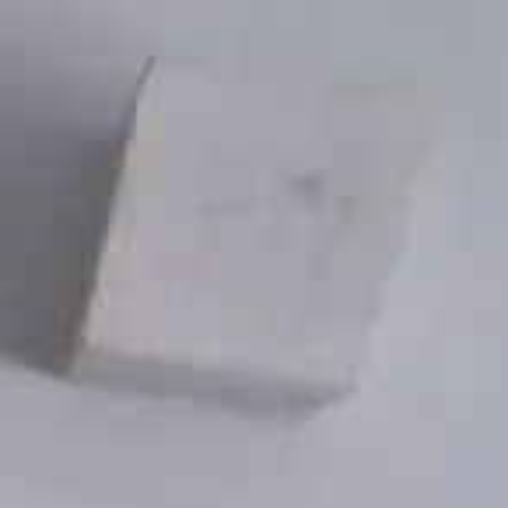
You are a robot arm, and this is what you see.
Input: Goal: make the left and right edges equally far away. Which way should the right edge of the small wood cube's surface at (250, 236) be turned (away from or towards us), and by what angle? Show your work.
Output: Normal (right, down, forward): [0.13, -0.17, -0.98]
Result: Turn it towards us by 7 deg.
